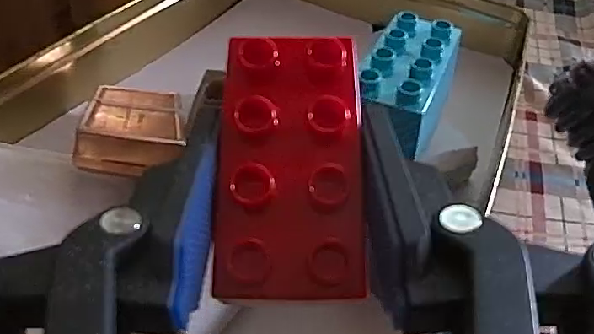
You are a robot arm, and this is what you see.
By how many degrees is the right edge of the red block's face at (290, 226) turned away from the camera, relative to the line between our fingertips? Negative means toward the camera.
-1

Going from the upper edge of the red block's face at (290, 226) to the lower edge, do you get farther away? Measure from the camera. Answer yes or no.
no

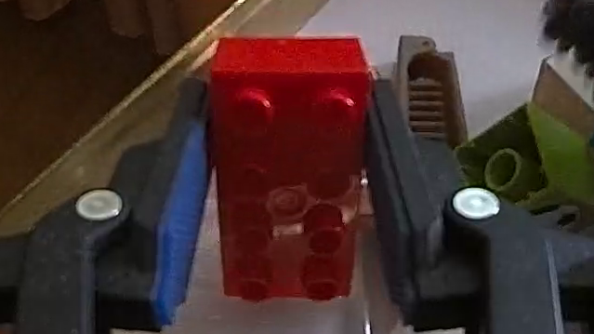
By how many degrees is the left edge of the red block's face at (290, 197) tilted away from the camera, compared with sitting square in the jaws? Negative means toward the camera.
3

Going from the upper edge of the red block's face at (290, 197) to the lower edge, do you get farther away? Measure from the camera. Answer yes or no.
yes

